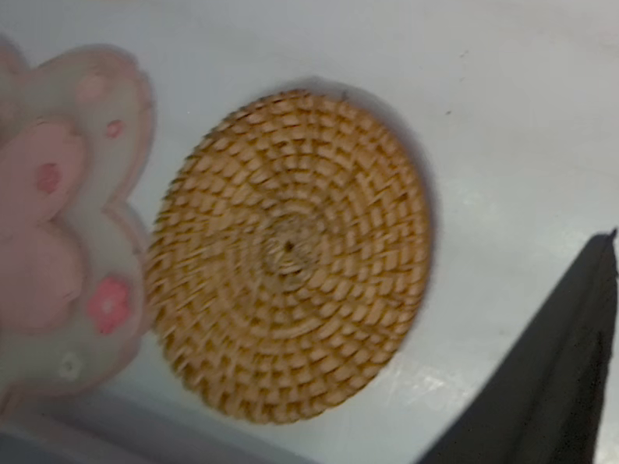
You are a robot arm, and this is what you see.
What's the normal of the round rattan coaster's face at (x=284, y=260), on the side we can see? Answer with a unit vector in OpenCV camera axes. (-0.66, 0.18, -0.73)
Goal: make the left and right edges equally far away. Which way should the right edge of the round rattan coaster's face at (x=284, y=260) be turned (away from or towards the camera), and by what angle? turn it away from the camera by 43°
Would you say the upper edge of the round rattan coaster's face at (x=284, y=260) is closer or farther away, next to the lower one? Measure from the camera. closer
